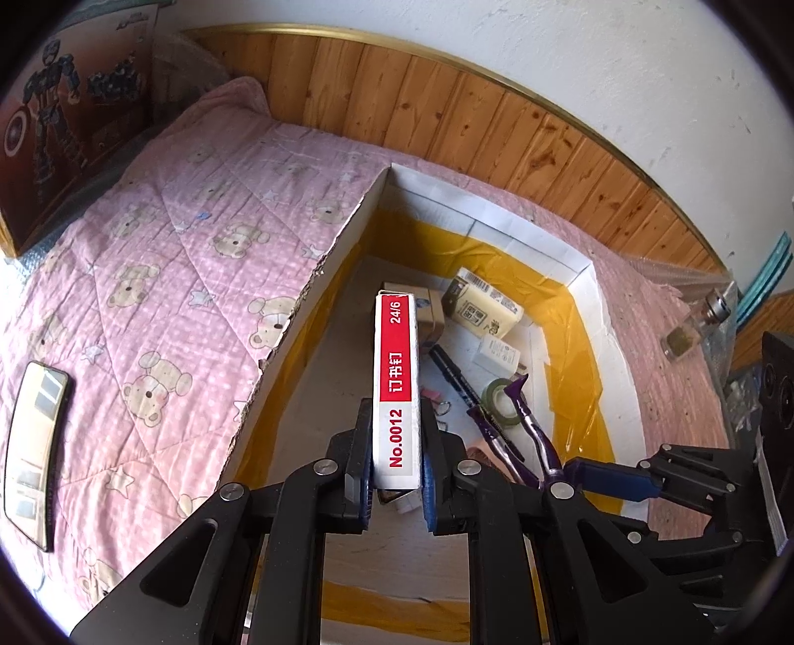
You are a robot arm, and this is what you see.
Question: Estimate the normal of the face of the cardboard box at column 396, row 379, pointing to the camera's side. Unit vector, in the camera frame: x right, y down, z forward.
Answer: (0.04, -0.49, -0.87)

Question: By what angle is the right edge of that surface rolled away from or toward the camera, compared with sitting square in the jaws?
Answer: 1° away from the camera.

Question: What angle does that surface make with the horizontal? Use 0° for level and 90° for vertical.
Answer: 16°.

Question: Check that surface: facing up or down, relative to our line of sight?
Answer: Up.

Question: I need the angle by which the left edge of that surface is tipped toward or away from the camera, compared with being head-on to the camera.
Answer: 2° toward the camera.

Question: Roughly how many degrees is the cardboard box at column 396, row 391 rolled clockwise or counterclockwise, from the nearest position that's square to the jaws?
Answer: 0°.

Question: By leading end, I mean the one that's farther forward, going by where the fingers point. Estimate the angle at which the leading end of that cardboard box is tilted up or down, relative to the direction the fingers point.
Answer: 47° up.

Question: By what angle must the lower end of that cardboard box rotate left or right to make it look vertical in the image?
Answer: 0°.

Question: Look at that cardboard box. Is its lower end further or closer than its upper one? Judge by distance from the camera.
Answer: Closer.

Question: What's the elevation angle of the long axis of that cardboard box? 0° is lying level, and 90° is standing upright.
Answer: 7°.

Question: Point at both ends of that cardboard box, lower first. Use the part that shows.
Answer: column 396, row 489 and column 395, row 292

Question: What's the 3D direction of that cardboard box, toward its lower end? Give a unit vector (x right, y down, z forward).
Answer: (0.01, 0.88, -0.48)

